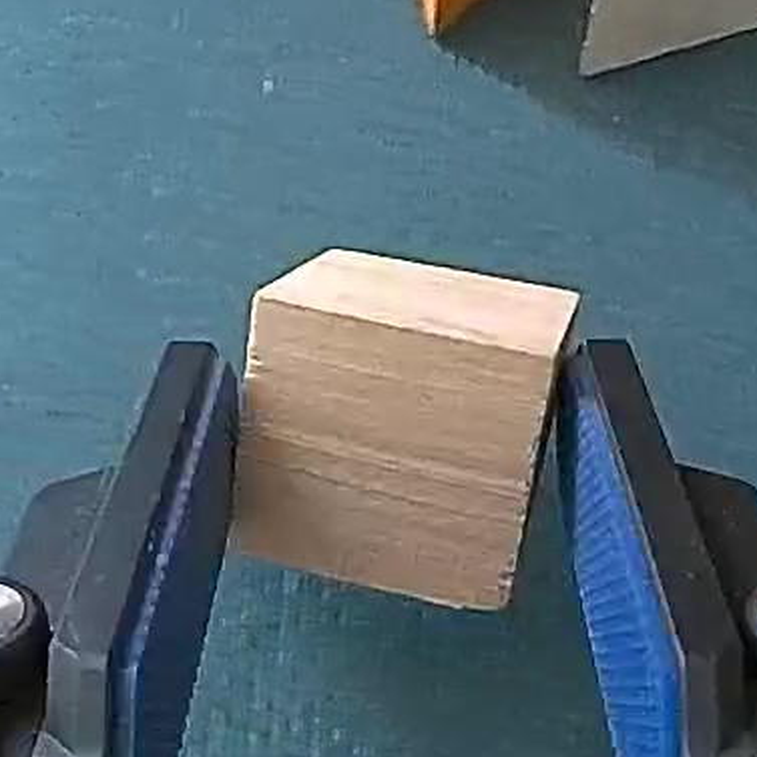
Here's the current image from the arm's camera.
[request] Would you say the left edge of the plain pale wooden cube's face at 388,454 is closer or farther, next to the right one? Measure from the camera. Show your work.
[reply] Normal (right, down, forward): (-0.23, 0.35, -0.91)
Result: Farther
